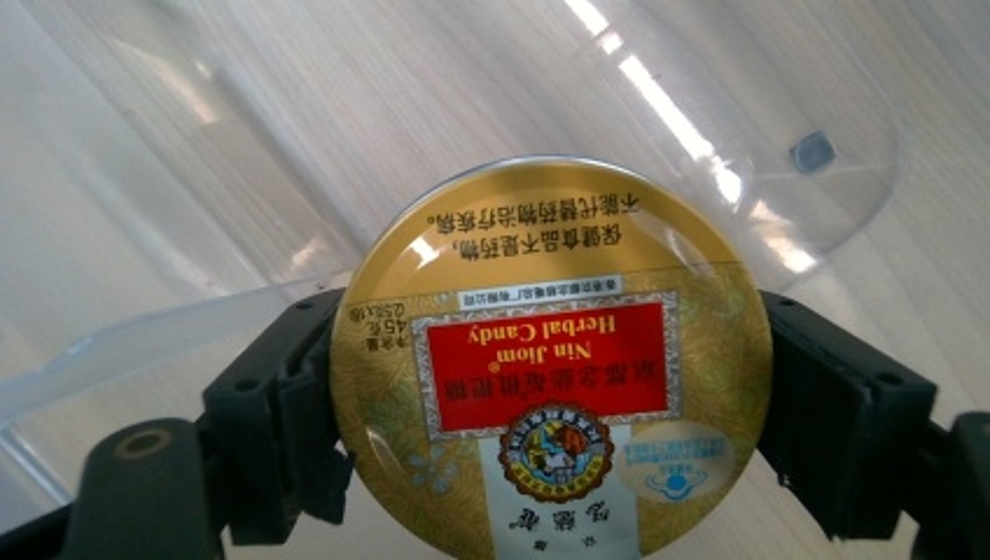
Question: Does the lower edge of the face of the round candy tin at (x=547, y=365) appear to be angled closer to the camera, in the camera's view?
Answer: No.

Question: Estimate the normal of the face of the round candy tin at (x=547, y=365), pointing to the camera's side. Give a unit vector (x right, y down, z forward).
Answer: [0.01, 0.16, -0.99]

